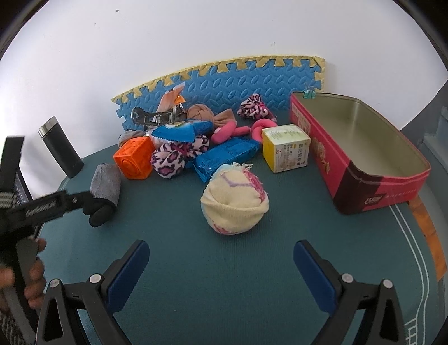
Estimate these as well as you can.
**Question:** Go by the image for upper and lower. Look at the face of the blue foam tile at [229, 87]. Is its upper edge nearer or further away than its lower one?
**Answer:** nearer

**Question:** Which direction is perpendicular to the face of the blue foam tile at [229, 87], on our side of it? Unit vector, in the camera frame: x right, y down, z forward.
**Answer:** [-0.02, 0.60, -0.80]

